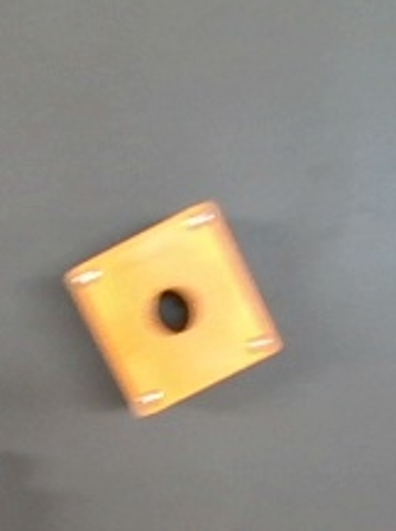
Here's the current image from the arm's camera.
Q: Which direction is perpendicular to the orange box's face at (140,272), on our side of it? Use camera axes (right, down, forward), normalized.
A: x=0.03, y=-0.03, z=-1.00
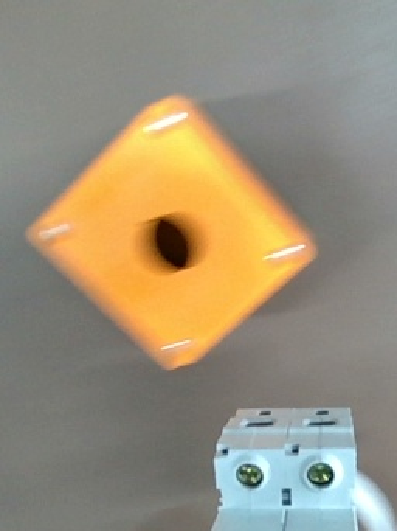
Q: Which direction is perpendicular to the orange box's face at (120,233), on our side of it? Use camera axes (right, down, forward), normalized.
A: x=-0.14, y=0.21, z=-0.97
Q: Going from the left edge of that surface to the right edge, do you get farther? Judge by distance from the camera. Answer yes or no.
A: No.
